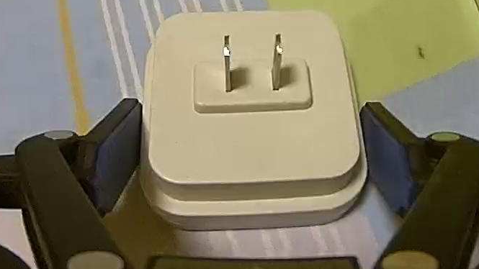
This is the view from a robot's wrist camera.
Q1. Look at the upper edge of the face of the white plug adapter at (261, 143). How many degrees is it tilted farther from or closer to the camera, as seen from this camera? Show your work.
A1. Normal (right, down, forward): [0.00, -0.41, -0.91]
Result: Farther from the camera by 24°

